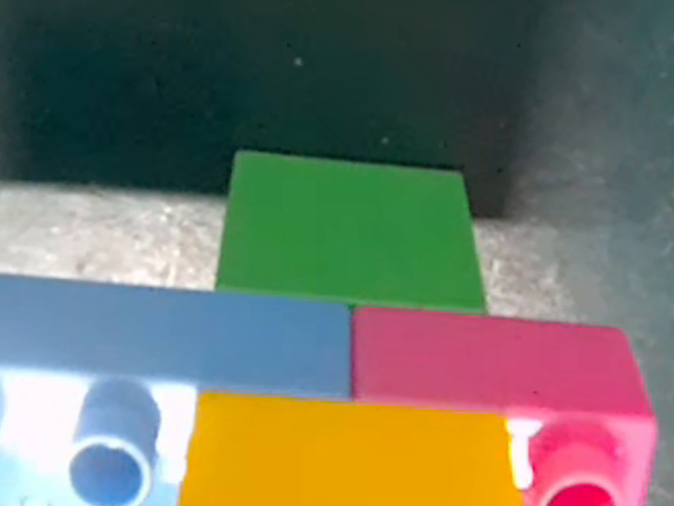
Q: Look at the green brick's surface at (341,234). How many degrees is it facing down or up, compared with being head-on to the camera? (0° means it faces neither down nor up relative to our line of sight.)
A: 64° up
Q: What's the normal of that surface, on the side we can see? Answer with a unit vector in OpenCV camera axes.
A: (0.08, -0.89, -0.45)
